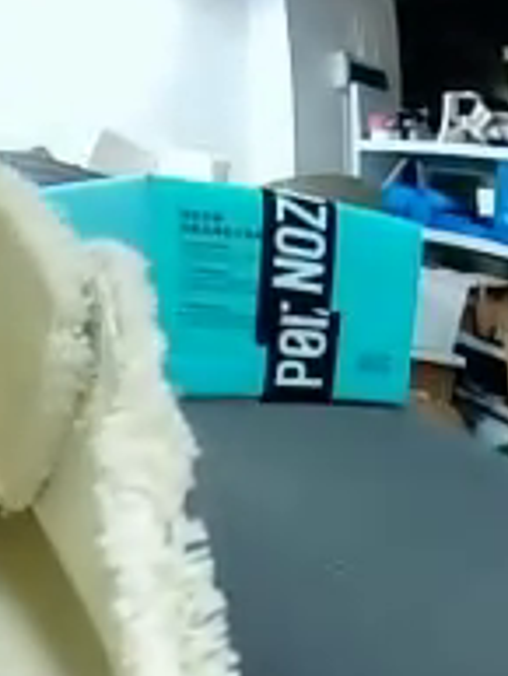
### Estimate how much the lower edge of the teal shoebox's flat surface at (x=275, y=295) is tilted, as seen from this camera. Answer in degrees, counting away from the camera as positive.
8

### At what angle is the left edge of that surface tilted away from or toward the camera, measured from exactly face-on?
33 deg toward

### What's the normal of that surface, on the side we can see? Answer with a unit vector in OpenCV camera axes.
[0.52, 0.16, -0.84]

